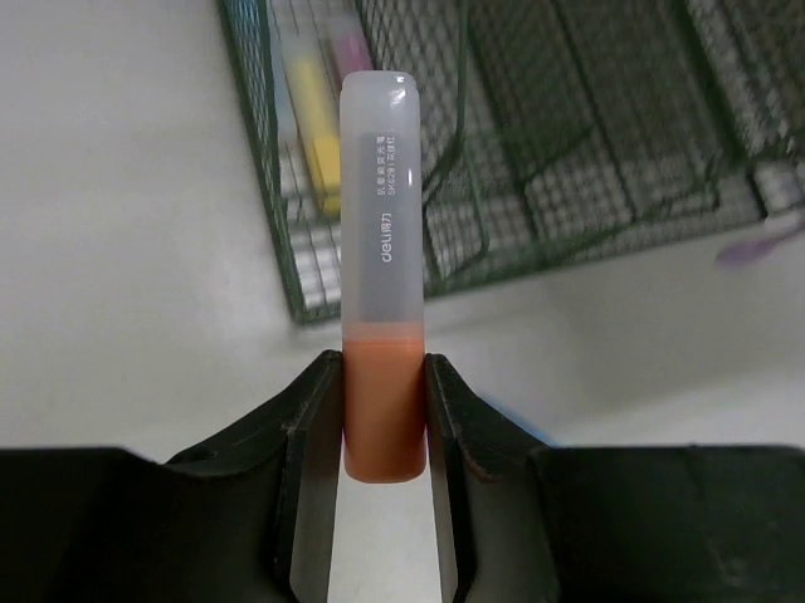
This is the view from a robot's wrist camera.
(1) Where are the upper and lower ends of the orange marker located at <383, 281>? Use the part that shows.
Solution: <376, 72> and <390, 481>
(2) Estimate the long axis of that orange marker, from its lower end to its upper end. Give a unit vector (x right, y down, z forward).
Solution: x=-0.04, y=-0.99, z=0.13
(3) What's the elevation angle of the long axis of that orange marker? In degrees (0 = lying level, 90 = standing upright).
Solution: 5 degrees.
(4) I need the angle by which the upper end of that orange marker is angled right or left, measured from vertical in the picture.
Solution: Left by 2 degrees.
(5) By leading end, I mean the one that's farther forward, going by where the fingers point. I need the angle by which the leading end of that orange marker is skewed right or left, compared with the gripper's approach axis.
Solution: Left by 2 degrees.
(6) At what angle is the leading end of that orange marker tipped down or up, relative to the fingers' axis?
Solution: Up by 32 degrees.
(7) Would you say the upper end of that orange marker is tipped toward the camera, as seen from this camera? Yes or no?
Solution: No.
